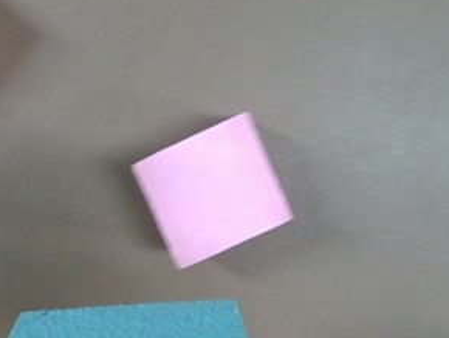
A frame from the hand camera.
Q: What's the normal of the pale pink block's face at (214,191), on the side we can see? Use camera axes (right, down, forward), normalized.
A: (-0.01, 0.02, -1.00)
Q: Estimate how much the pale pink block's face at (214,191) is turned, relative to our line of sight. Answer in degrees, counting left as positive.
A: 2
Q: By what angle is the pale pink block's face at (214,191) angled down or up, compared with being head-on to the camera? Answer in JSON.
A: {"direction": "down", "degrees": 4}
